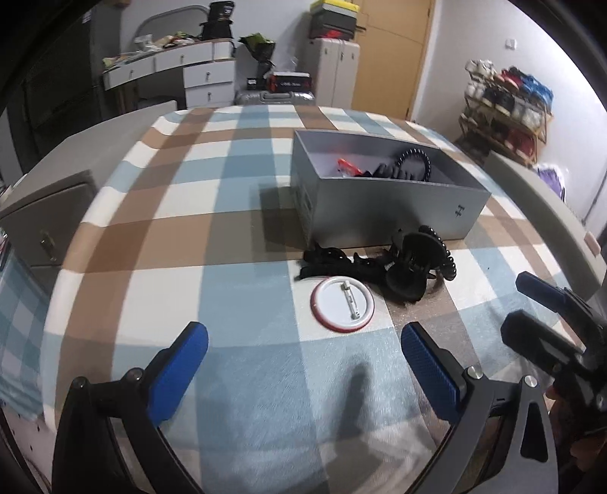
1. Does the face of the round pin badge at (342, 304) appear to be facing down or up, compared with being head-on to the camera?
up
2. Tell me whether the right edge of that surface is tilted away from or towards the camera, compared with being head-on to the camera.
away from the camera
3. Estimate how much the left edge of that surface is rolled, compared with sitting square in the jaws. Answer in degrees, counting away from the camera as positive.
-4
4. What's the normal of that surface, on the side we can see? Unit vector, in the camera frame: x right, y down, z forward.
[0.08, -0.70, -0.70]
